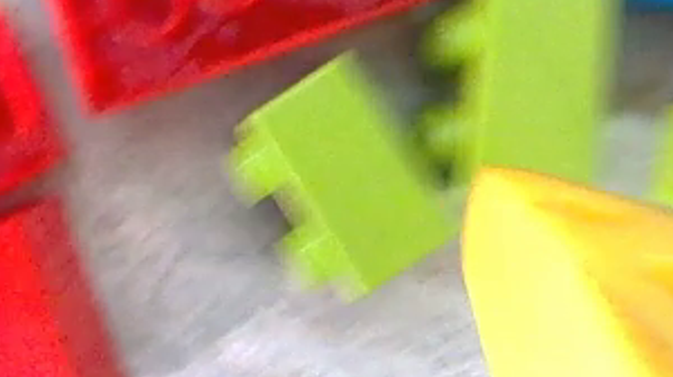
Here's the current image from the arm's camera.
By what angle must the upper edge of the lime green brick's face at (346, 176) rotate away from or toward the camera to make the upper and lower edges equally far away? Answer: Turn it away from the camera by 7°
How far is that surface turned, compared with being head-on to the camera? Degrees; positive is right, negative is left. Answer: 6
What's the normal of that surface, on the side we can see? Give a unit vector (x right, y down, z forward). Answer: [0.10, 0.14, -0.99]
